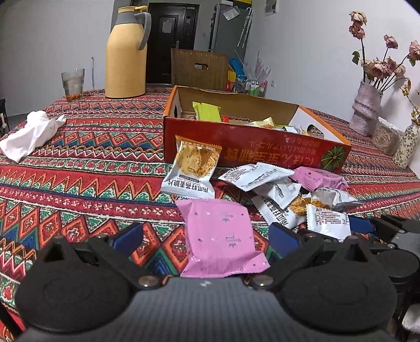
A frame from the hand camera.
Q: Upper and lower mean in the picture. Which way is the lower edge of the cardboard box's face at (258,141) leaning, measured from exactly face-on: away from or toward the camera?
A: Away.
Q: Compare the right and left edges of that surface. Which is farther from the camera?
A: Right.
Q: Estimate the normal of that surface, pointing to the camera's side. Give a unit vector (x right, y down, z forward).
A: (0.08, 0.61, -0.78)
